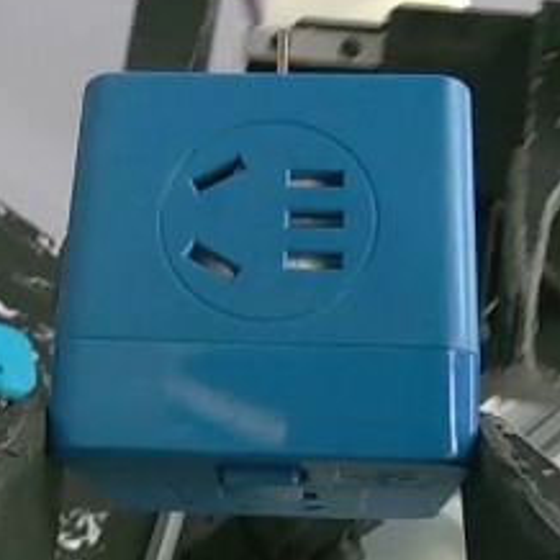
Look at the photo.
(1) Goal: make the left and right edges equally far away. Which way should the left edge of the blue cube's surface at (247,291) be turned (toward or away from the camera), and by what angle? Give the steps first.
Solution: Normal (right, down, forward): [-0.06, -0.33, -0.94]
Result: turn it toward the camera by 5°
